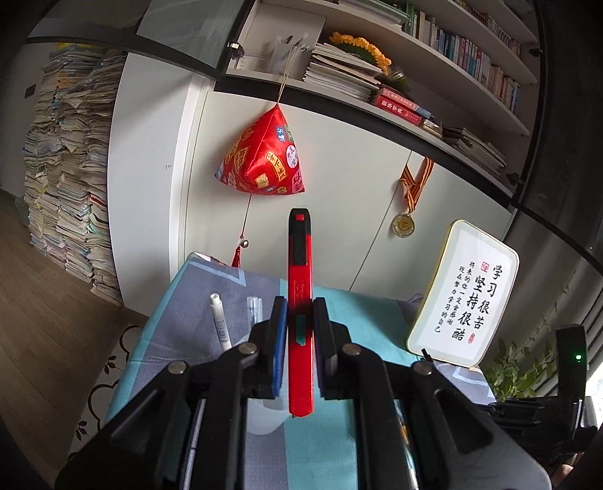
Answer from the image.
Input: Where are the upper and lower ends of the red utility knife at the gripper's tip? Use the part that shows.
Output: (299, 208) and (302, 416)
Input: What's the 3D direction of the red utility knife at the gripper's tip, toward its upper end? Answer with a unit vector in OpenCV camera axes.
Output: [-0.01, -0.89, 0.46]
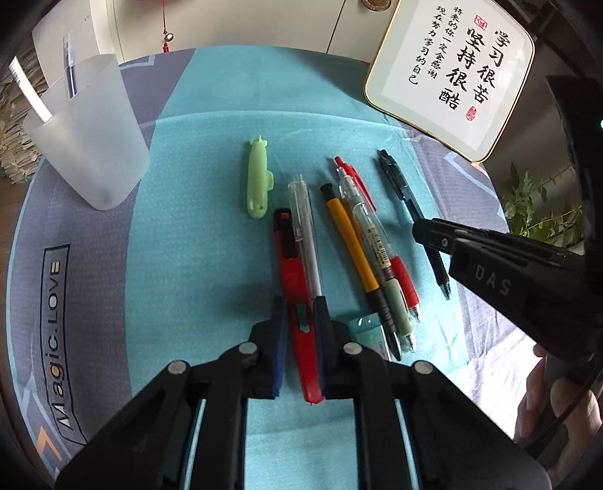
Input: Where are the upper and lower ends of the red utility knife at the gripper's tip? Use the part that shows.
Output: (281, 208) and (315, 403)
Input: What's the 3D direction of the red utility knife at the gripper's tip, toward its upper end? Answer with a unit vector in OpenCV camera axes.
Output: [-0.17, -0.92, 0.37]
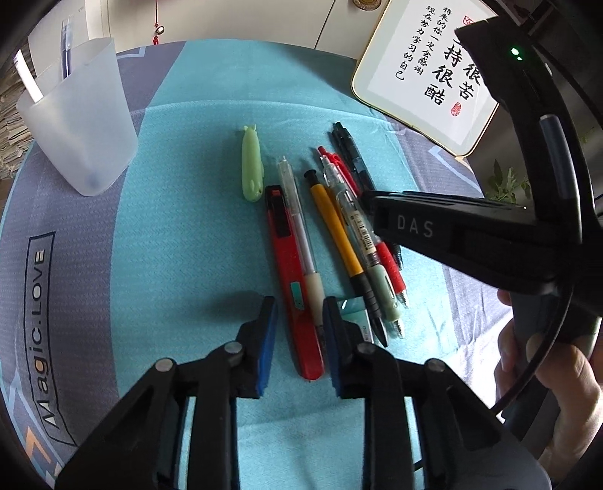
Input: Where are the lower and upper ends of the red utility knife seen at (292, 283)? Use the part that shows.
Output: (315, 379) and (272, 185)
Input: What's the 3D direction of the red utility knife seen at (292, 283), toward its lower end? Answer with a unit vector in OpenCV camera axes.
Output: [0.22, 0.95, -0.22]
